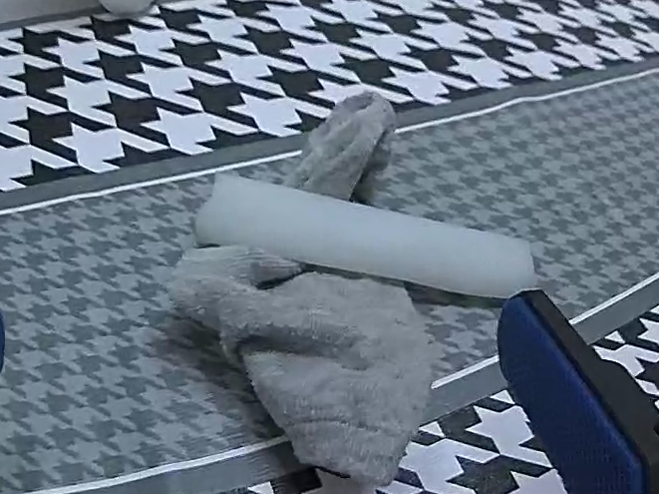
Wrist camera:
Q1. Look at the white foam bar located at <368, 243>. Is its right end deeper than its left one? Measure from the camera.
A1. Yep

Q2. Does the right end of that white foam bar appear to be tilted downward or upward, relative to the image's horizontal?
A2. Down

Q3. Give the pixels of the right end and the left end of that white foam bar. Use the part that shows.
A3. <536, 277> and <200, 203>

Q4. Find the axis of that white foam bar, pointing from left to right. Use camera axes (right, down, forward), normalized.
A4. x=0.96, y=0.22, z=0.17

